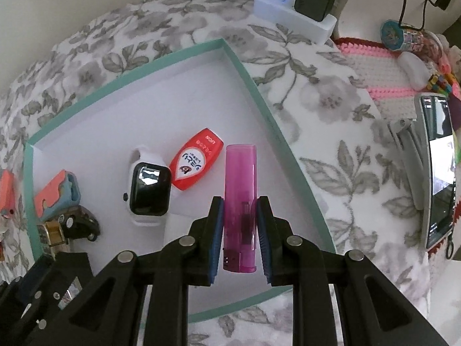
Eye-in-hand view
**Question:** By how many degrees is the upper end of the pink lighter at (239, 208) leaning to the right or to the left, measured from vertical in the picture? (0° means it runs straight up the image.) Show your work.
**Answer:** Ends: upper (241, 144); lower (237, 272)
Result: 2 degrees to the right

